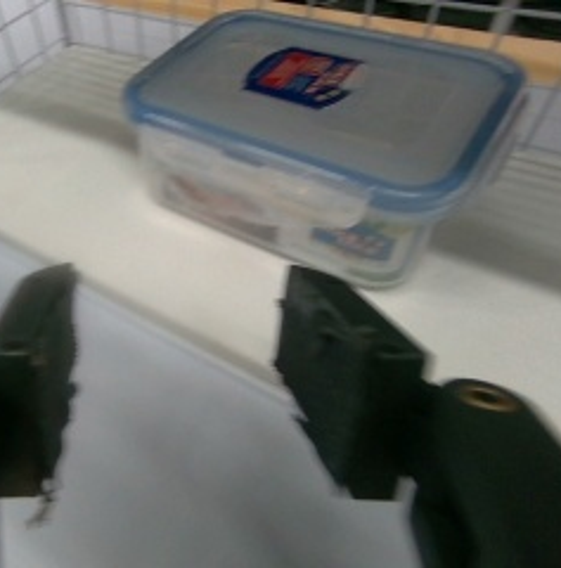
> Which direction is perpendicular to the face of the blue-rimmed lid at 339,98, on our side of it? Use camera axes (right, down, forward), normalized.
(0.08, -0.63, -0.77)
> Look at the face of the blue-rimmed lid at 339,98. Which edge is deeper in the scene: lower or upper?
upper
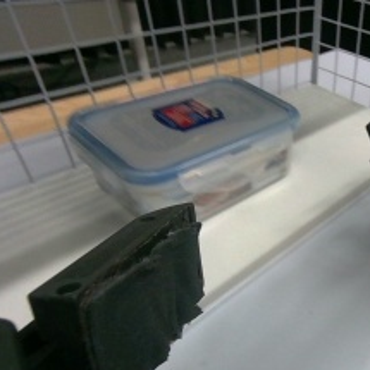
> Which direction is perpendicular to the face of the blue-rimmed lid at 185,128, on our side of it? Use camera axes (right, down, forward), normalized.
(-0.13, -0.78, -0.61)
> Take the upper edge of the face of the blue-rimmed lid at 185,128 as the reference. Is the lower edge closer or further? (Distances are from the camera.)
closer
